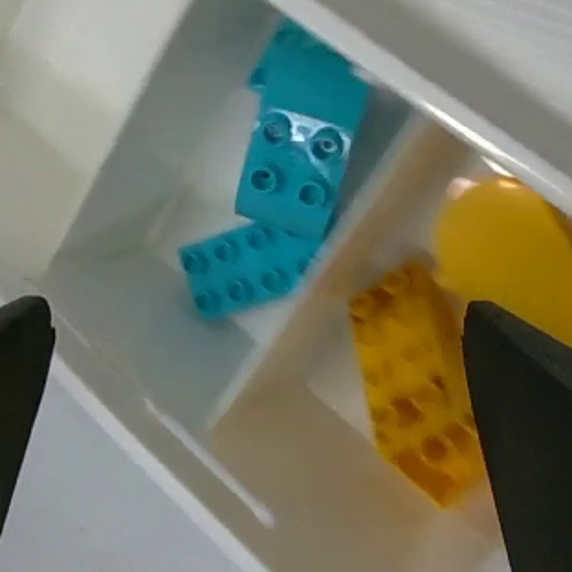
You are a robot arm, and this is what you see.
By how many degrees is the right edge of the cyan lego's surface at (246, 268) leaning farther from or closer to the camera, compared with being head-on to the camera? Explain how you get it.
Normal (right, down, forward): [-0.48, 0.20, -0.85]
Result: 33 degrees closer.
